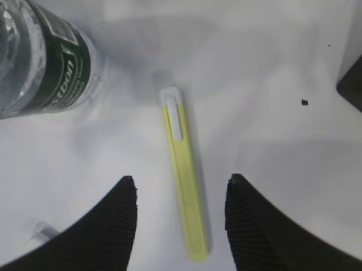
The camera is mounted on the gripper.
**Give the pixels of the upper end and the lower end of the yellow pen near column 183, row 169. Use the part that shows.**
column 168, row 87 and column 200, row 260

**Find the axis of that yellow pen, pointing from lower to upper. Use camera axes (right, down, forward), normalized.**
x=-0.17, y=-0.97, z=-0.18

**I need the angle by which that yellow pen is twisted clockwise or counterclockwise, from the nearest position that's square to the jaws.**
Counterclockwise by 10°

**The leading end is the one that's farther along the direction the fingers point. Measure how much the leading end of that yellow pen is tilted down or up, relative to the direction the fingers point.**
Up by 74°

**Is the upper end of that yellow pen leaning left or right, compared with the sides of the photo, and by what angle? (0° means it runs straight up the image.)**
Left by 10°

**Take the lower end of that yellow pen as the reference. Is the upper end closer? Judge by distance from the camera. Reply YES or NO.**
YES

